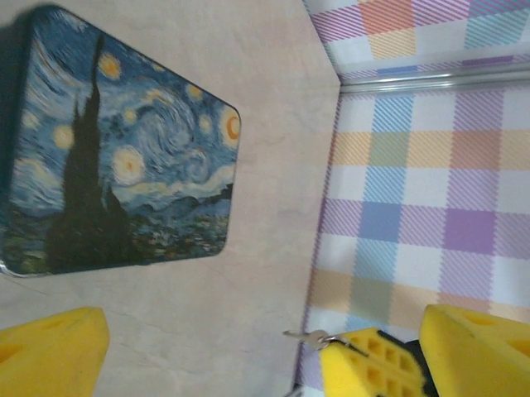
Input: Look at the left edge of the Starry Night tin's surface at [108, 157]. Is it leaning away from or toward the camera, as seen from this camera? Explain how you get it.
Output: Normal (right, down, forward): (0.87, 0.09, -0.48)
Result: Toward the camera
